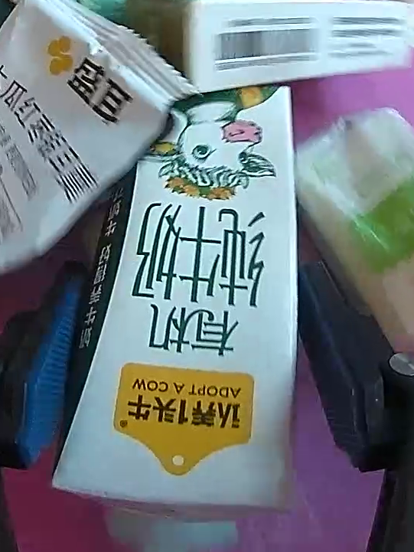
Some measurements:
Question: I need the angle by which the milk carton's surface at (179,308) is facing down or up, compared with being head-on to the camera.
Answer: up by 21°

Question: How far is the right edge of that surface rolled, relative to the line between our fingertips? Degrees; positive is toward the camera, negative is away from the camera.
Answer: 1

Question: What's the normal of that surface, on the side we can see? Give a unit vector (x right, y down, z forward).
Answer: (0.03, -0.42, -0.91)

